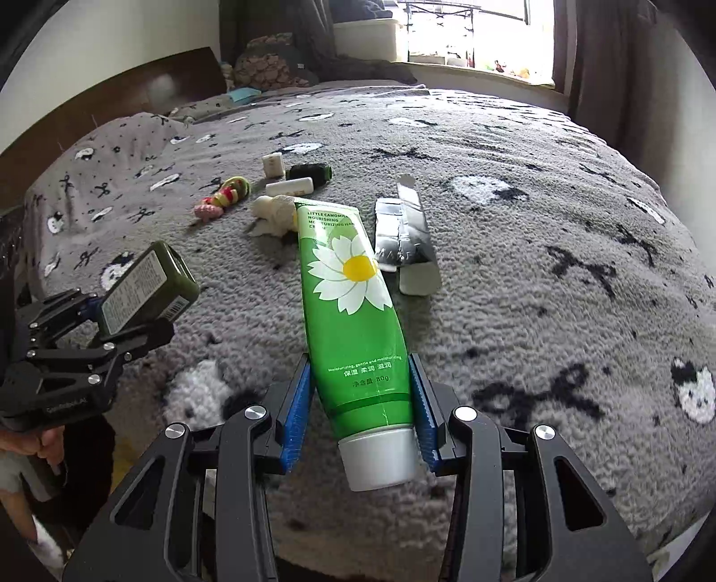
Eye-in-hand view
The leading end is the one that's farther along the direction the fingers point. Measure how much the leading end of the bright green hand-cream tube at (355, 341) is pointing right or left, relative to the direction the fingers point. 13 degrees left
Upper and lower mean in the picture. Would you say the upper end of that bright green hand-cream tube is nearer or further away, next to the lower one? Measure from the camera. Further away
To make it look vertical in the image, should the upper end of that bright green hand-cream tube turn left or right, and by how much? Turn it 12 degrees right
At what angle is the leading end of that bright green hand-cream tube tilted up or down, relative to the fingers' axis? 36 degrees up
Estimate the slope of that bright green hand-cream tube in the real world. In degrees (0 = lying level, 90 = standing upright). 3 degrees
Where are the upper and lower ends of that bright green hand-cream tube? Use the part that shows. (325, 193) and (387, 487)
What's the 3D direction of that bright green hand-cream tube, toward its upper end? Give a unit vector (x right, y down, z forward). [-0.18, -0.75, 0.63]
